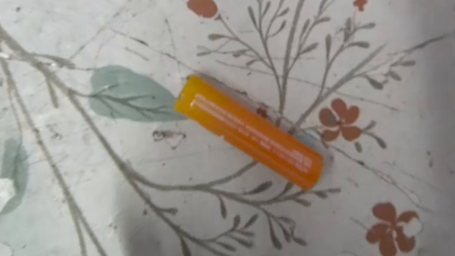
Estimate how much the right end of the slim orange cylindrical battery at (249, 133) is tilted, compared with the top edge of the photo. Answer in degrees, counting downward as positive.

33

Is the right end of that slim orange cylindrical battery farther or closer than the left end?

farther

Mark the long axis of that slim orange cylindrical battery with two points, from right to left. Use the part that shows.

(319, 178) and (182, 89)

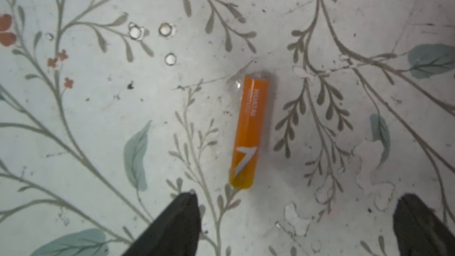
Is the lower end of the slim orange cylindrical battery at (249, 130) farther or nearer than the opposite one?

farther

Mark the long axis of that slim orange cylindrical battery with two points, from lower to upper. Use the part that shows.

(239, 188) and (258, 77)

